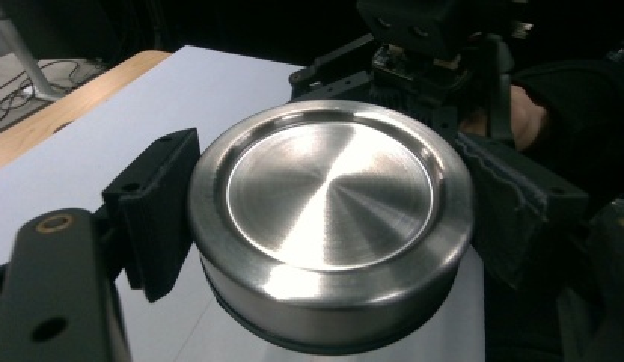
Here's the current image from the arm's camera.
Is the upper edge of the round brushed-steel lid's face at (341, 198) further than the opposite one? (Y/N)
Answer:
Y
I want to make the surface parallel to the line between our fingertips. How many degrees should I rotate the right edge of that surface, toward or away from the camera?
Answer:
Turn it away from the camera by 2°
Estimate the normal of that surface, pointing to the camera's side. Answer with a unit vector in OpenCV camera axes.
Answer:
(-0.02, -0.66, -0.75)
